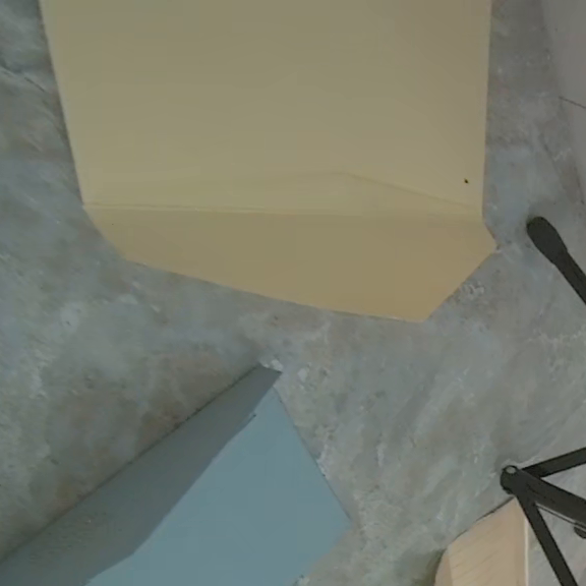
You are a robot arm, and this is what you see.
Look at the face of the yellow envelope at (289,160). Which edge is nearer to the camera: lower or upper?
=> upper
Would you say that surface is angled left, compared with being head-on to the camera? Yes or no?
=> no
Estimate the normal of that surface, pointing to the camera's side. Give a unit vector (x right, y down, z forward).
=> x=0.68, y=0.25, z=-0.69
